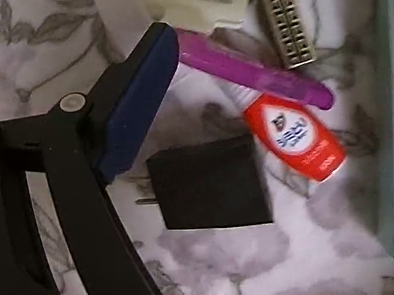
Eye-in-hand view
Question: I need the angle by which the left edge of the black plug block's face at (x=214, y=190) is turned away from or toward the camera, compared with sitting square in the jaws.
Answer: 0 degrees

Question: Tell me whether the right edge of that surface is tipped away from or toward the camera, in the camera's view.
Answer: Toward

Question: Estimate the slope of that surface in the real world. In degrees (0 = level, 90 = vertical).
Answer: 9 degrees

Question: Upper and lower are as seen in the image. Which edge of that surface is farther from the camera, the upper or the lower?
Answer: Lower

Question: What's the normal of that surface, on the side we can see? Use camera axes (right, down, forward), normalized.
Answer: x=-0.27, y=0.23, z=-0.94

